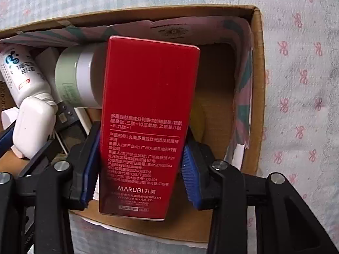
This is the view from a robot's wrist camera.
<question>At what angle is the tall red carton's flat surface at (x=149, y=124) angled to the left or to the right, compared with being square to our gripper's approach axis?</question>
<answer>to the left by 2°</answer>
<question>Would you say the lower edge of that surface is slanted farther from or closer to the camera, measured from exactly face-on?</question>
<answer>farther from the camera</answer>
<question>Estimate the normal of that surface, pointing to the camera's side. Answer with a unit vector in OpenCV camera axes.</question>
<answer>x=0.12, y=0.32, z=-0.94</answer>
